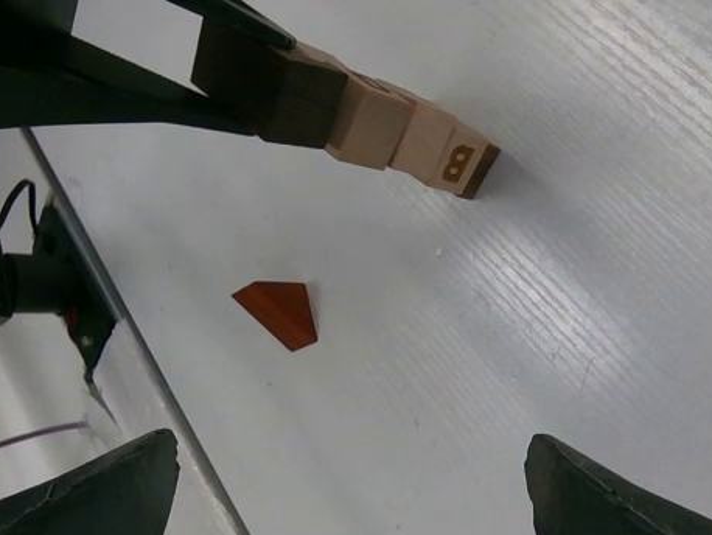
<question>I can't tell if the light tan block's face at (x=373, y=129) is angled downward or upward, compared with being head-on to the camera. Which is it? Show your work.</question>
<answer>Normal (right, down, forward): x=0.58, y=0.56, z=-0.59
Result: Down.</answer>
